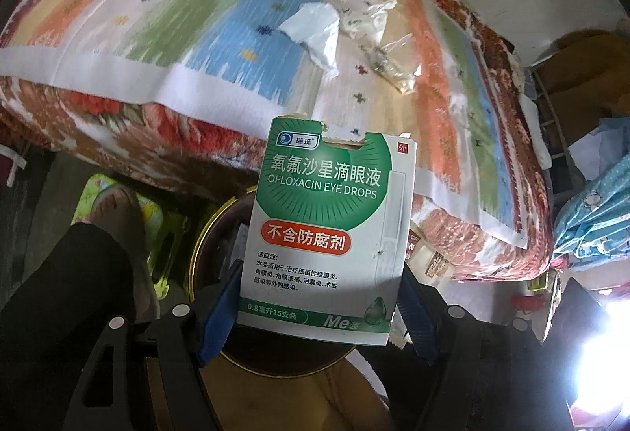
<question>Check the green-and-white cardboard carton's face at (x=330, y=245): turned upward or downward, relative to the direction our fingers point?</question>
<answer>Up.</answer>
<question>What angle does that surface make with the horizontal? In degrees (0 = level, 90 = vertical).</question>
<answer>29 deg.</answer>
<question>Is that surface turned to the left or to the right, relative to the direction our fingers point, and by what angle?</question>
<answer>Left by 2 deg.</answer>
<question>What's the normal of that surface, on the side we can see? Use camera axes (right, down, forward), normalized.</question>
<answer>(-0.04, -0.09, -1.00)</answer>
